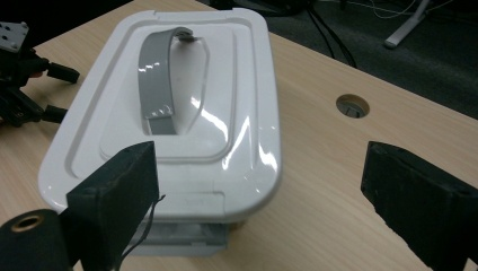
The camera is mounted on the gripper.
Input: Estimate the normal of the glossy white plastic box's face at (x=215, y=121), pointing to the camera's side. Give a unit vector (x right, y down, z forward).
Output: x=-0.04, y=-0.58, z=-0.81
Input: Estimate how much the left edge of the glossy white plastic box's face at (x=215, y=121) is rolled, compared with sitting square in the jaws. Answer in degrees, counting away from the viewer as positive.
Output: 3
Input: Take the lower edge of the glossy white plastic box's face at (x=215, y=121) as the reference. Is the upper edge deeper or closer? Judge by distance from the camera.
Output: deeper
